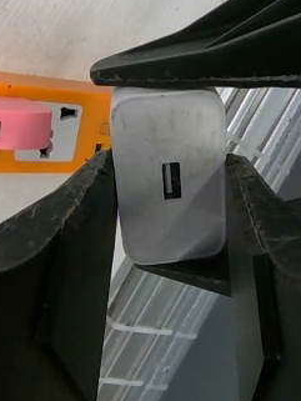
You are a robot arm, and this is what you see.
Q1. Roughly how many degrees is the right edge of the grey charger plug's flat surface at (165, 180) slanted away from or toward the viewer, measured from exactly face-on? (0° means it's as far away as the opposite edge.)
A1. 3 deg away

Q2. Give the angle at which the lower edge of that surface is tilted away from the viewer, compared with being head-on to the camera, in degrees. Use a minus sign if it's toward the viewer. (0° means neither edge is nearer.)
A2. 25

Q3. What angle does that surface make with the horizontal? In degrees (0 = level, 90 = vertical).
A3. 29 deg

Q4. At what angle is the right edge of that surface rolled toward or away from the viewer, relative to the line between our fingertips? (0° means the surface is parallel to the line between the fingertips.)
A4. 6 deg away

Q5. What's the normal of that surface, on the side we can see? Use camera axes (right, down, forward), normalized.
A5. x=0.01, y=0.46, z=-0.89

